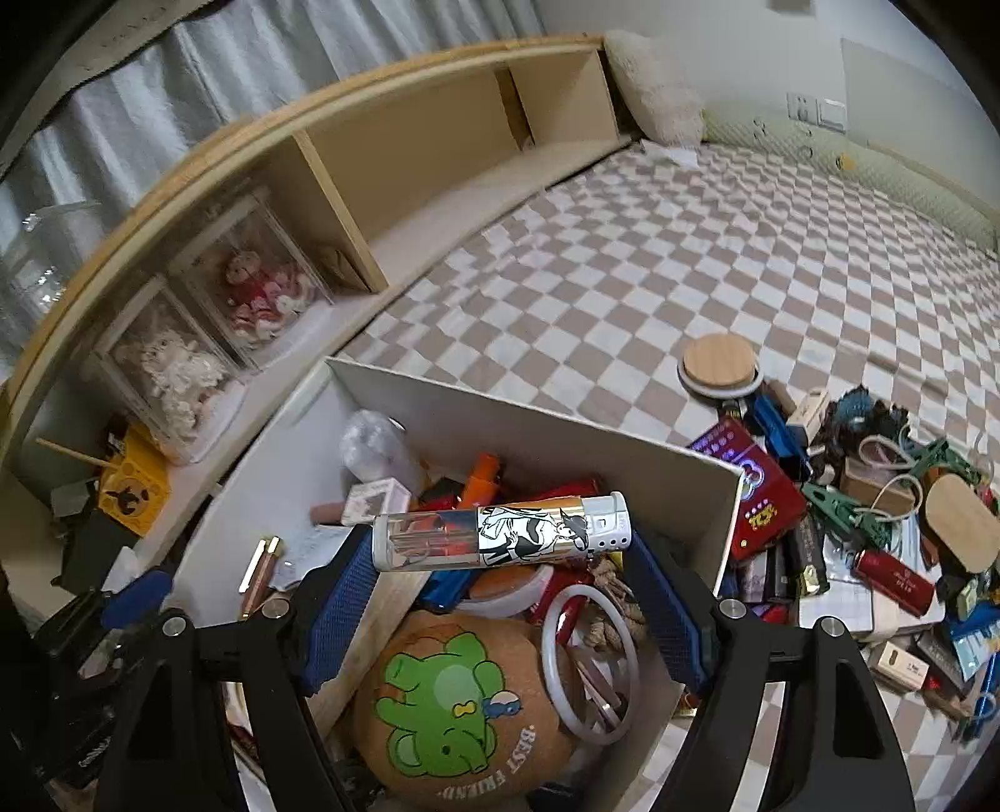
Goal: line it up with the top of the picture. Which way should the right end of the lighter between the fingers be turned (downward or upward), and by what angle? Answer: Turn it down by 6°
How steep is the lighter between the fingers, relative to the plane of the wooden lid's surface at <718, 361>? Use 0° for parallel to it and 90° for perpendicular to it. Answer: 20°
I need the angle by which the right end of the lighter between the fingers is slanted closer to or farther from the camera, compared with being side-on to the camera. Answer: Closer by 3°
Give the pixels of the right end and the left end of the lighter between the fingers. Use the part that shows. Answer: <630, 519> and <369, 545>
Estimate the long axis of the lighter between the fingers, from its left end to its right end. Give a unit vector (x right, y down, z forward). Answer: x=0.99, y=-0.11, z=0.00
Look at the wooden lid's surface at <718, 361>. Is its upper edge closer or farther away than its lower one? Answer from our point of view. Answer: Farther away
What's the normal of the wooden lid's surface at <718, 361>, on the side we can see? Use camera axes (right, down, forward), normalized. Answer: x=-0.42, y=-0.64, z=-0.64
